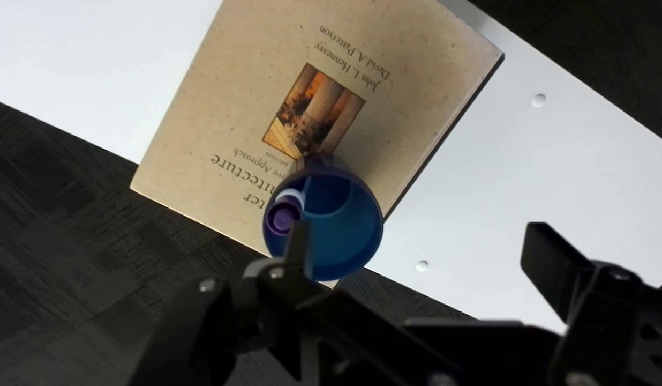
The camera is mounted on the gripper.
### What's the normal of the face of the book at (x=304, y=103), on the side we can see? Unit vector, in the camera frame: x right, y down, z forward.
[0.05, 0.35, -0.94]

